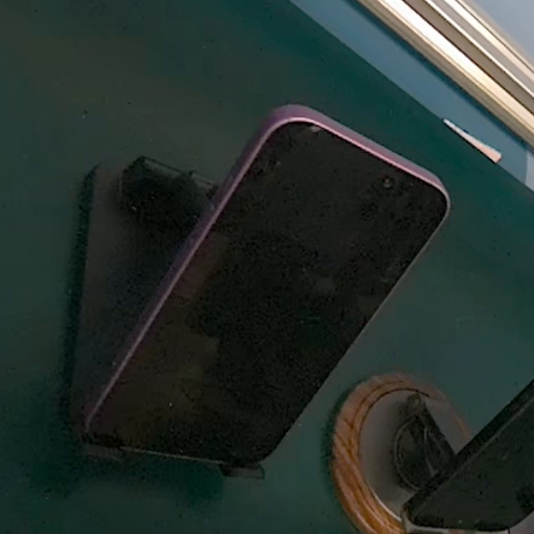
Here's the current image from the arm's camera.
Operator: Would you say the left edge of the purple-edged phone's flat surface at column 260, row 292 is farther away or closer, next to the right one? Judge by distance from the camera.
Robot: Closer.
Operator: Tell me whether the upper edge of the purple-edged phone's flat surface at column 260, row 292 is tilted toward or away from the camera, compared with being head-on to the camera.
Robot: Toward.
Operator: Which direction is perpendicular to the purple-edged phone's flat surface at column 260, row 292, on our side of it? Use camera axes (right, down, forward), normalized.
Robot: [0.15, 0.61, -0.78]
